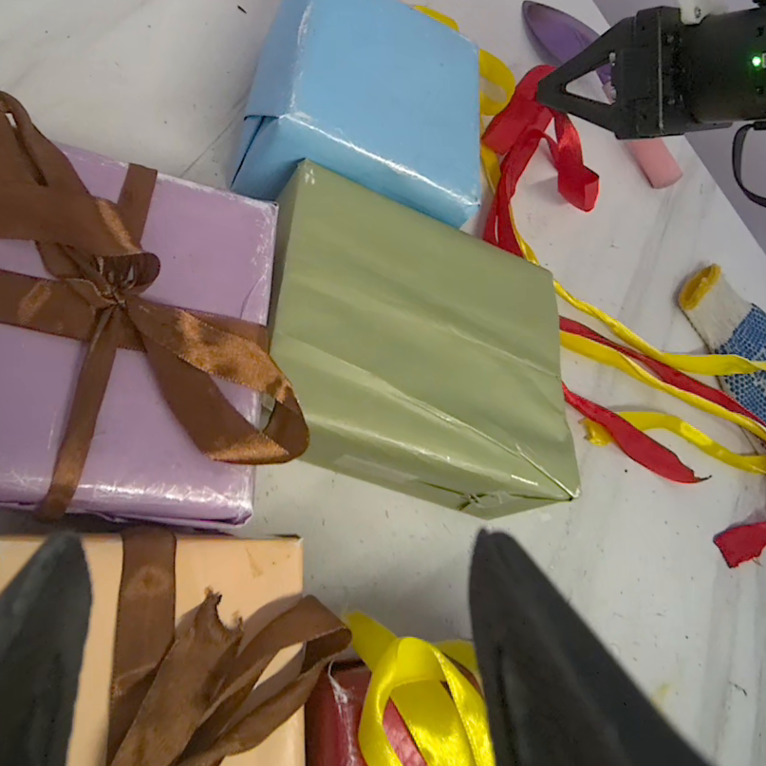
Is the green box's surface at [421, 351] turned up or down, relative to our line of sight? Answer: Up
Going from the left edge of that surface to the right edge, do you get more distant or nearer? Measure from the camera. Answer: More distant
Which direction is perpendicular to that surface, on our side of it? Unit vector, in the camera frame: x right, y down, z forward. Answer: x=0.49, y=-0.30, z=-0.82
